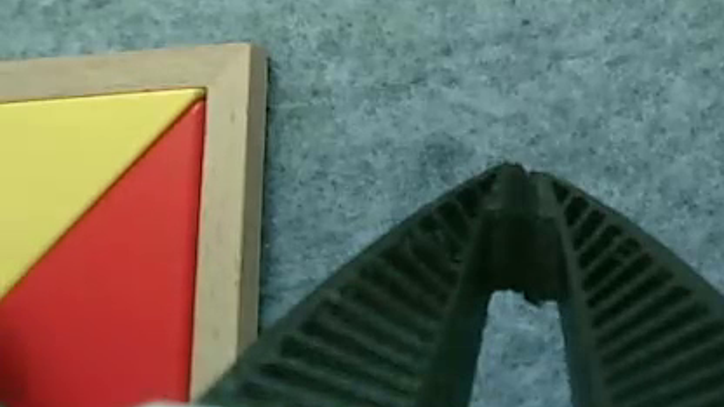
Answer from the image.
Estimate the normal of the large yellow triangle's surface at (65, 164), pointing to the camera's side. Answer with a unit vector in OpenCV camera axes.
x=-0.32, y=-0.06, z=-0.95
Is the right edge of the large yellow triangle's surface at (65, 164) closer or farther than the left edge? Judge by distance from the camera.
Closer.
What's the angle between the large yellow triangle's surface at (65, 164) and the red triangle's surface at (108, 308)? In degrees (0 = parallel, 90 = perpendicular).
2°.
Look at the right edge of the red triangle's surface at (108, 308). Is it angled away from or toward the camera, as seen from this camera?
Toward.
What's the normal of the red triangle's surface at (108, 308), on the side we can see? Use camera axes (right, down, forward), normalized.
x=-0.30, y=-0.04, z=-0.95
